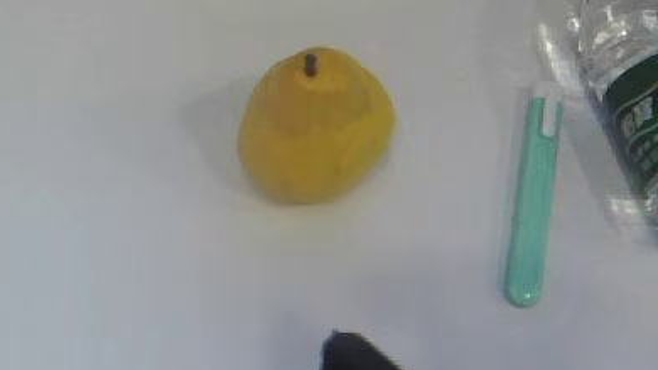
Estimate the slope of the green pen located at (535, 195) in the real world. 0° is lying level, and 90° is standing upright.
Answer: 3 degrees
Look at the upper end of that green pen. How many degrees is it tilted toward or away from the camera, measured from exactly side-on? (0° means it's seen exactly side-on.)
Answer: away from the camera by 31 degrees
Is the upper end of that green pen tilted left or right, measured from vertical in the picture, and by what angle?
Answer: right by 6 degrees
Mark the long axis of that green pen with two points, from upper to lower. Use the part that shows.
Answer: (548, 83) and (523, 307)
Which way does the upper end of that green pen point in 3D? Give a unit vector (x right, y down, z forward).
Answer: [0.20, -0.85, 0.49]
